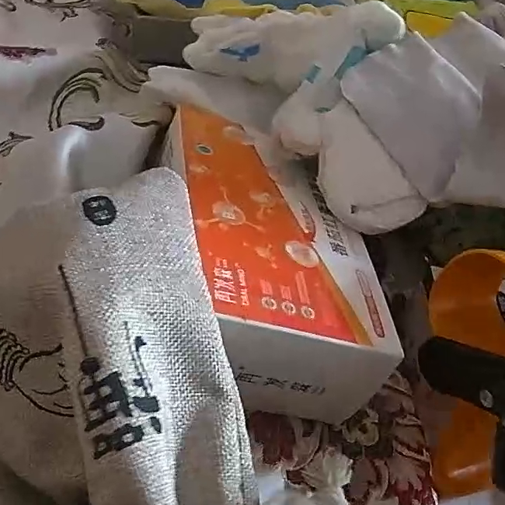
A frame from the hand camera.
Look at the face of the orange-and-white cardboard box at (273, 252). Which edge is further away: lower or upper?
The upper edge.
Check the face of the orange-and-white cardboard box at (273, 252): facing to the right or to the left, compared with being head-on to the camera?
To the right.
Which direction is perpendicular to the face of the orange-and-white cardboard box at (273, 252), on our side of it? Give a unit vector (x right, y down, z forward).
x=0.40, y=-0.70, z=-0.59
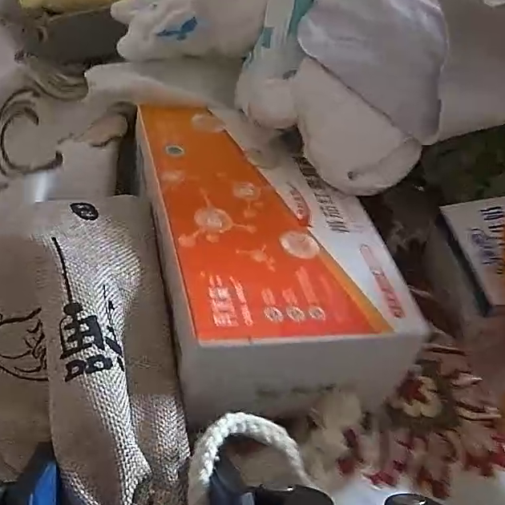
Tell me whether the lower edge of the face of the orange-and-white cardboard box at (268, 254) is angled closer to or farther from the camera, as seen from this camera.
Closer to the camera.
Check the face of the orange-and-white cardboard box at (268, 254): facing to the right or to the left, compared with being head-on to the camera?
To the right.
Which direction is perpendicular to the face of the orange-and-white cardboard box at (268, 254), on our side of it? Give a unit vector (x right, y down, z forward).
x=0.23, y=-0.72, z=-0.66
